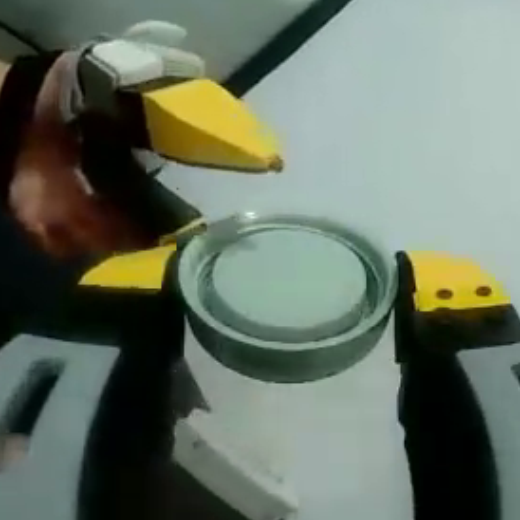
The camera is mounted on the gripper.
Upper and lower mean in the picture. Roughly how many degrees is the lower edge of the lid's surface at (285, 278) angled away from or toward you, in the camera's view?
46 degrees toward me
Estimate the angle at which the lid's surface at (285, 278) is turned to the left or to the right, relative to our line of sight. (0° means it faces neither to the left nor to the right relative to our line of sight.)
1 degree to the left
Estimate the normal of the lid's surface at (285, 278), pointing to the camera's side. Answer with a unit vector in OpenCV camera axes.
[-0.04, -0.75, -0.66]
